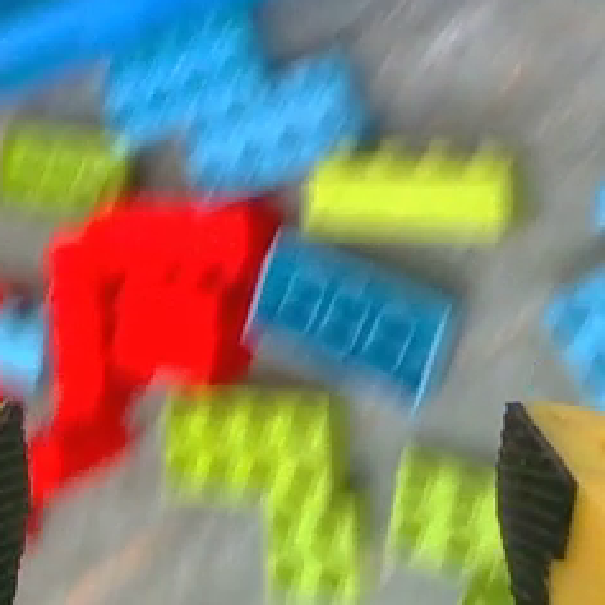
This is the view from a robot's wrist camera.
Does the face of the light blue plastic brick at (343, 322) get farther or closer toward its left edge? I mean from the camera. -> Farther
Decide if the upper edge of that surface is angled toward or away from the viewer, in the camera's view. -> Toward
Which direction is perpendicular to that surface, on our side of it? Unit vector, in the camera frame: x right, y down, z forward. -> [-0.42, 0.20, -0.88]
